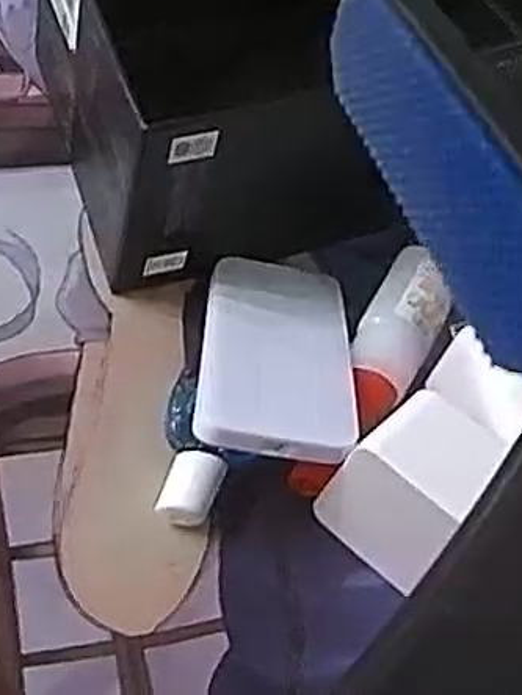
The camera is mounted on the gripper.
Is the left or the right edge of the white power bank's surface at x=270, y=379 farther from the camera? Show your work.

Normal (right, down, forward): (0.31, -0.77, -0.55)
Result: The right edge.

